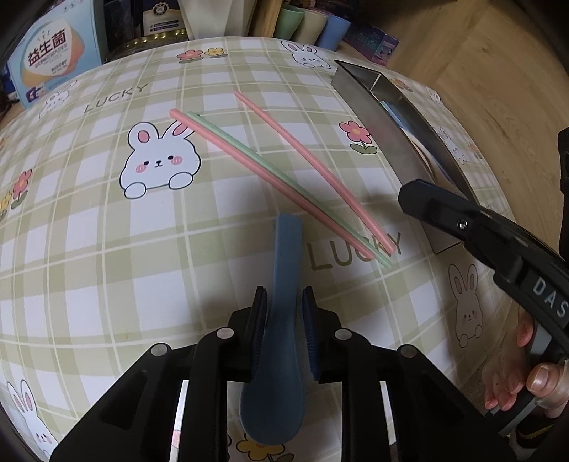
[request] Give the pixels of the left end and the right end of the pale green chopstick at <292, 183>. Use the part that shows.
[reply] <186, 111> and <391, 266>
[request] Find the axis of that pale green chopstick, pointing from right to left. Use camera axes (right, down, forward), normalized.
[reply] (-0.78, -0.62, 0.07)
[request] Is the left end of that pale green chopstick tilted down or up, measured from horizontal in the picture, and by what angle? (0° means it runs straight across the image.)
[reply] Up by 37 degrees.
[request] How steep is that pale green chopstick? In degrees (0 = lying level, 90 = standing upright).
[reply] 0 degrees.
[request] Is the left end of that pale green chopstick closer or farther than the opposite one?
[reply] Farther.
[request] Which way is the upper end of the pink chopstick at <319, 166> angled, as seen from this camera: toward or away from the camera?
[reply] Away.
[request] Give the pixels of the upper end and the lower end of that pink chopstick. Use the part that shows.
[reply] <234, 91> and <394, 252>
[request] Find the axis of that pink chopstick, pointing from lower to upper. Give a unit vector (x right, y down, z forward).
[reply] (-0.64, -0.75, 0.16)
